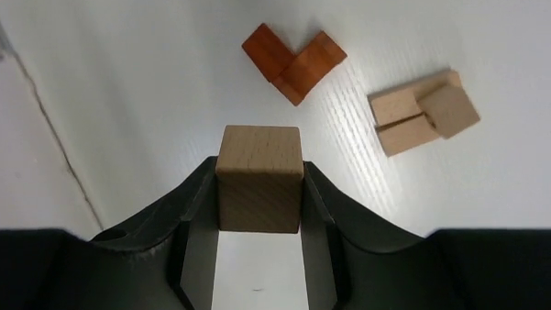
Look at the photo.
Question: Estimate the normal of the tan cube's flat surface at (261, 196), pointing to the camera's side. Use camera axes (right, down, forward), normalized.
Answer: (-0.02, 0.55, -0.84)

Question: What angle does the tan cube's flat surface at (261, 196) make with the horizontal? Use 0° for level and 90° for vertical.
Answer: 16 deg.

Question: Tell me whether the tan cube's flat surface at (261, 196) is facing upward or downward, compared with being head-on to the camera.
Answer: Down.

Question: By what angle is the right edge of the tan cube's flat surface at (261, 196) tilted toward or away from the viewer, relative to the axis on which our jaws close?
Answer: 3 deg toward.

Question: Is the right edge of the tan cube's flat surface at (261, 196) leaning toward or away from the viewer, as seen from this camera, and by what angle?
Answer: 4 deg toward.

